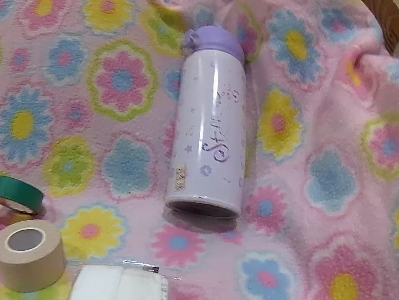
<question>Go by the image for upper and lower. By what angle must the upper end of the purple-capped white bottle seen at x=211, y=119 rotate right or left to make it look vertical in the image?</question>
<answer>turn it 4 degrees left</answer>
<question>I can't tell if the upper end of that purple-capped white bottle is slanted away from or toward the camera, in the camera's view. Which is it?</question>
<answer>away</answer>
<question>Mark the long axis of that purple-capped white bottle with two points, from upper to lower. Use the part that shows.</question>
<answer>x=214, y=26 and x=201, y=214</answer>
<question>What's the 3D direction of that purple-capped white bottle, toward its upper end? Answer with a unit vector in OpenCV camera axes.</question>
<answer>[0.12, -0.91, 0.40]</answer>
